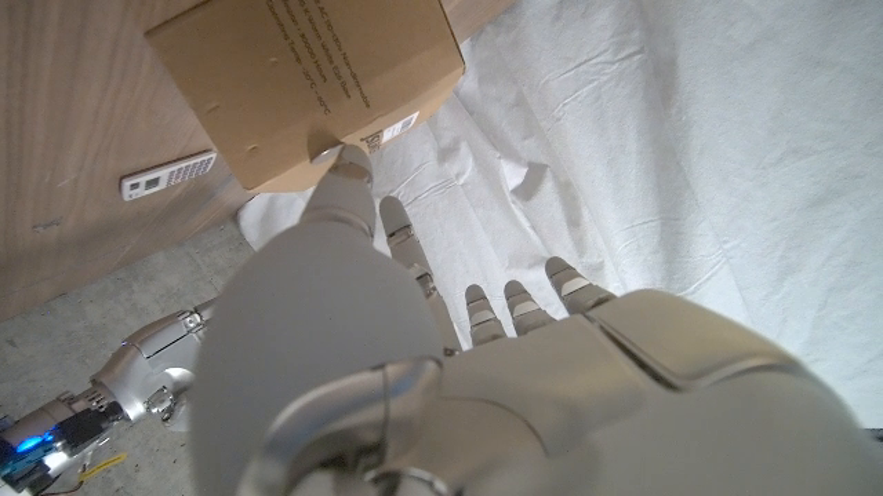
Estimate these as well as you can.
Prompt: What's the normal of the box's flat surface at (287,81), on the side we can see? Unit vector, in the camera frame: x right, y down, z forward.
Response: [0.20, 0.28, -0.94]

